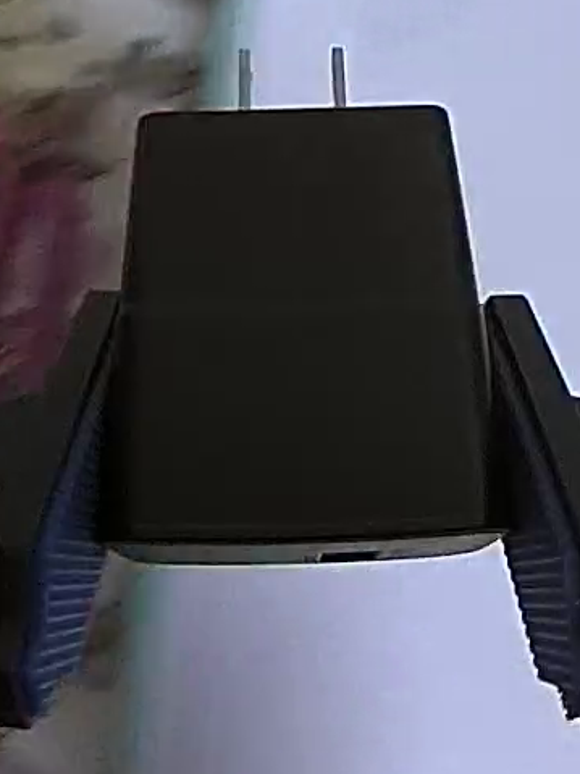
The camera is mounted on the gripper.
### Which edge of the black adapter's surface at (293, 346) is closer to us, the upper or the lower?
Lower

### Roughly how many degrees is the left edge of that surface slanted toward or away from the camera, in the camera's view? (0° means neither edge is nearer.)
1° away

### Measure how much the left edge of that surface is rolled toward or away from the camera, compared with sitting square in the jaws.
1° away

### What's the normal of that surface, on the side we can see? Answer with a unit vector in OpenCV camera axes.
x=-0.01, y=-0.28, z=-0.96

